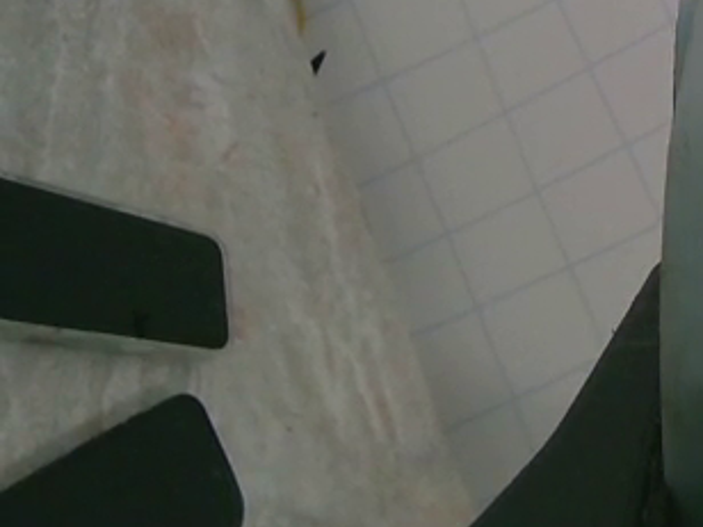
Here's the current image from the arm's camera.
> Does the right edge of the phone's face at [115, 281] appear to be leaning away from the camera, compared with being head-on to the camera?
yes
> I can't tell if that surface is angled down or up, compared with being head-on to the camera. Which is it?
up
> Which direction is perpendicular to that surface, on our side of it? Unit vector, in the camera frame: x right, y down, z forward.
(0.76, -0.39, -0.52)
